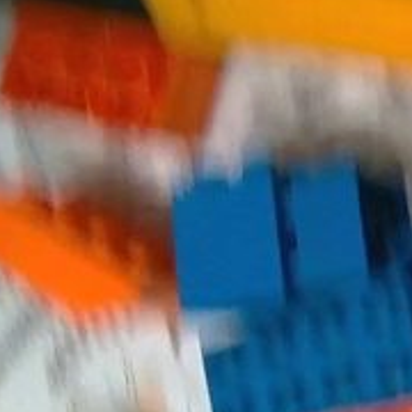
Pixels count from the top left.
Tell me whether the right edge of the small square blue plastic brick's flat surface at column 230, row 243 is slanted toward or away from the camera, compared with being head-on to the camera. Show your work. Normal (right, down, forward): [-0.61, -0.11, -0.79]
Result: toward
